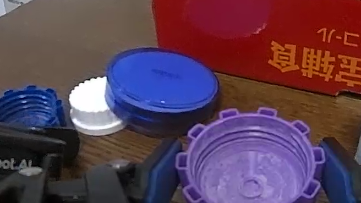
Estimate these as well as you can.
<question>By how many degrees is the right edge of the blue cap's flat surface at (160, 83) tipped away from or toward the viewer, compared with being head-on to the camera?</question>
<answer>8° away</answer>
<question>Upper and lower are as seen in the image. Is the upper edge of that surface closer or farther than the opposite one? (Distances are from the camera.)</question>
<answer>farther</answer>
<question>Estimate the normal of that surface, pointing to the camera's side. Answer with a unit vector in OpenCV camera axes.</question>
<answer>x=0.11, y=-0.78, z=-0.61</answer>
